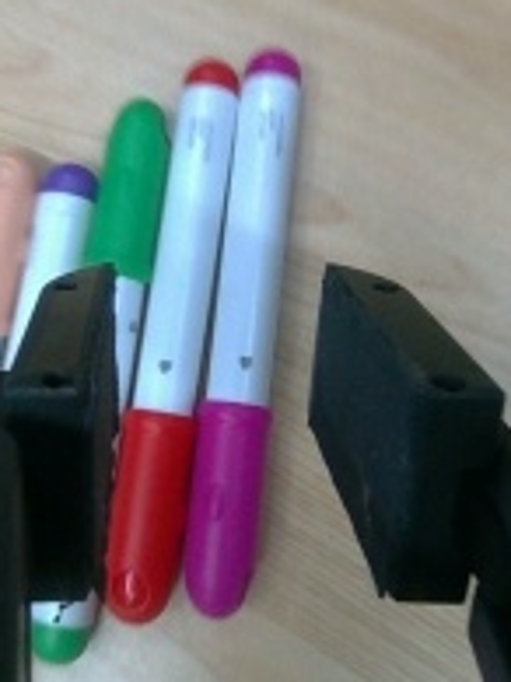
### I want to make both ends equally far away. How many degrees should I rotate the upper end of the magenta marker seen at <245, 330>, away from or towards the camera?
turn it towards the camera by 10 degrees

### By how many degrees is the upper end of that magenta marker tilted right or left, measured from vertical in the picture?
right by 6 degrees

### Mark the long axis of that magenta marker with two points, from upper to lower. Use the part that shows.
<273, 50> and <216, 617>

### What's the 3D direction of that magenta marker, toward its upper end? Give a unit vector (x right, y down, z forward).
(0.10, -0.98, 0.14)

